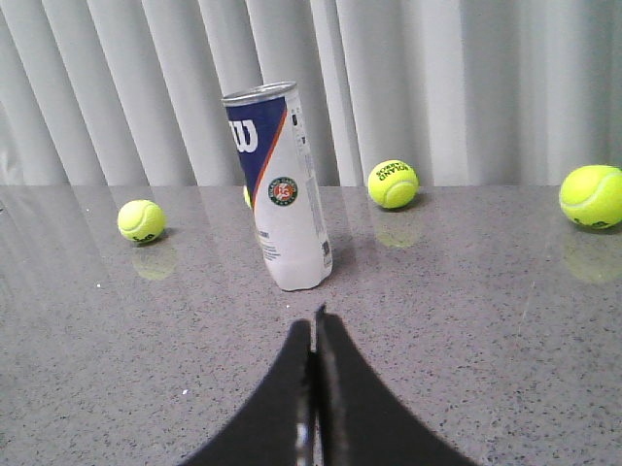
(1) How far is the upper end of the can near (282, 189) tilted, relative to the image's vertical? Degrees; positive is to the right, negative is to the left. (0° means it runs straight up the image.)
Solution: -11
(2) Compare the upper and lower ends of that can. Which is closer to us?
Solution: Upper
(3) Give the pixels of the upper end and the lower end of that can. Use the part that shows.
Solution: (262, 85) and (301, 290)
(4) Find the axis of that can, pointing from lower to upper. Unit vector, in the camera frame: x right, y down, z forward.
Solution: x=-0.15, y=-0.88, z=-0.45
